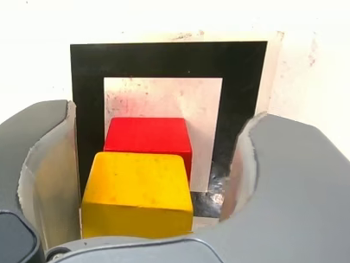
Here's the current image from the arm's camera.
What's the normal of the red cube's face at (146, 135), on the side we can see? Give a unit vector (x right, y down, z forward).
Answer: (0.06, -0.91, -0.42)
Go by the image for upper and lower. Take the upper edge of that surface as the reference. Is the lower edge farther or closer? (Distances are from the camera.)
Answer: Closer.
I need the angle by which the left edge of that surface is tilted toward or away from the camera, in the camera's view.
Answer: 4° toward.
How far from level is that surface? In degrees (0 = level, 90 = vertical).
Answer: 89°.
